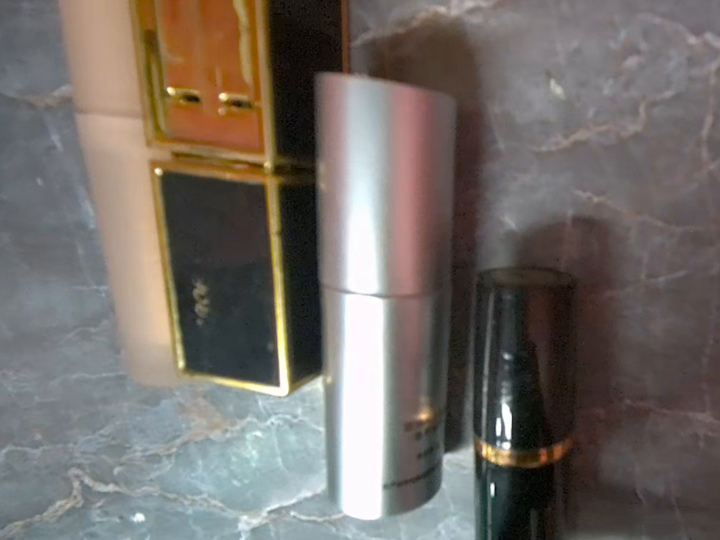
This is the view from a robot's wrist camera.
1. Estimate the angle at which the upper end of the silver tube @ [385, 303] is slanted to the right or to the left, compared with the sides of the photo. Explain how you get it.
Ends: upper [390, 81]; lower [380, 518]
Result: To the right by 1 deg
